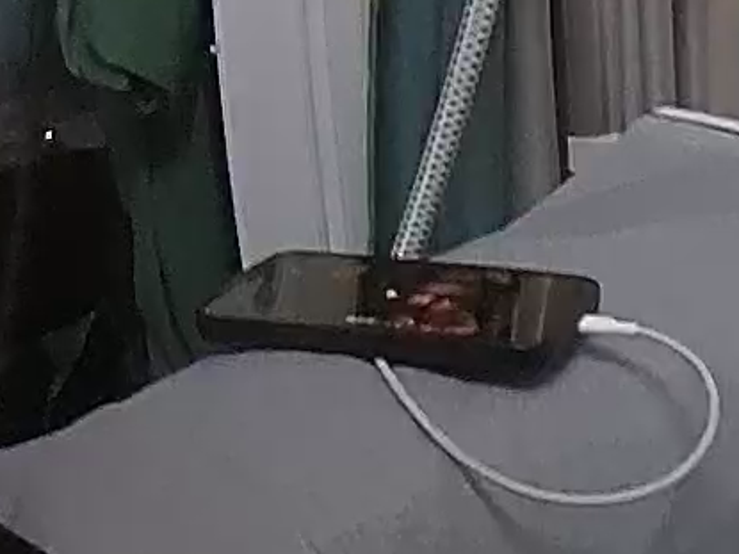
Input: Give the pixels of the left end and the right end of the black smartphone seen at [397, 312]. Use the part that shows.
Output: [203, 294] and [593, 335]
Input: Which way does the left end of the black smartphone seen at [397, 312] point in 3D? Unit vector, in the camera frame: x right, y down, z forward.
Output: (-0.89, -0.11, 0.45)
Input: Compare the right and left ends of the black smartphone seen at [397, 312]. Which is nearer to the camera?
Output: Right
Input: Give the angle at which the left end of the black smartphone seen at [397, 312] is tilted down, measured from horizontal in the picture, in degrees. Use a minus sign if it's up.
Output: -6
